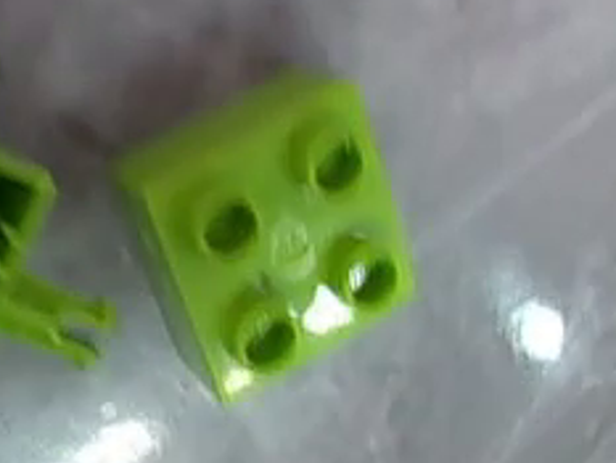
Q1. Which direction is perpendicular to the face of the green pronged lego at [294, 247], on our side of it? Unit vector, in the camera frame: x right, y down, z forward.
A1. [0.39, 0.19, -0.90]

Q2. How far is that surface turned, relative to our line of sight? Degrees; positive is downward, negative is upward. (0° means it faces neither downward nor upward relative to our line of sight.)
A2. 13

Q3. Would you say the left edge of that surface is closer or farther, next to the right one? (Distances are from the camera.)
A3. Closer.

